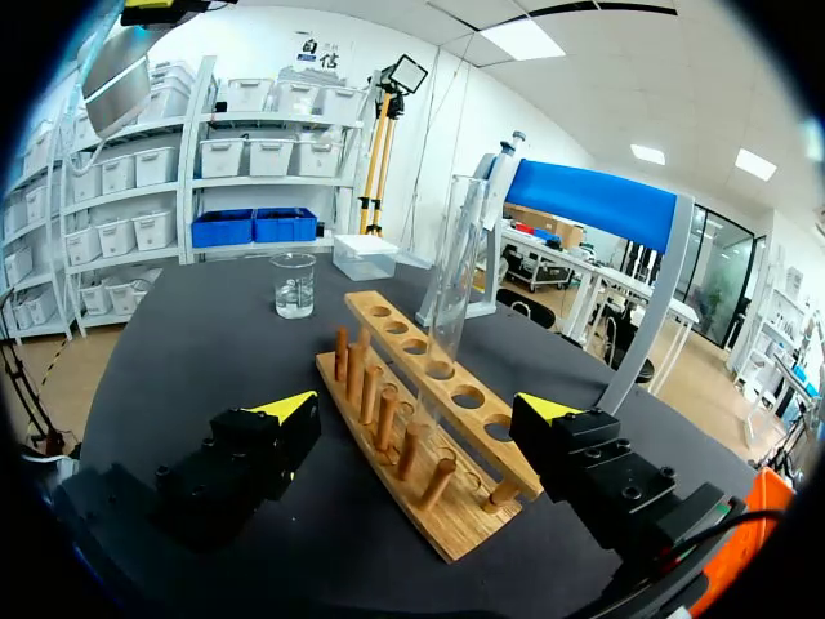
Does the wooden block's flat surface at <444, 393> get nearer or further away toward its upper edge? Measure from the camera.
Further away

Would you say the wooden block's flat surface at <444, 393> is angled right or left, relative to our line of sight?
Right

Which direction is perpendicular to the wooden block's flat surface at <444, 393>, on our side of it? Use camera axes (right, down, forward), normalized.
x=0.11, y=-0.88, z=-0.45

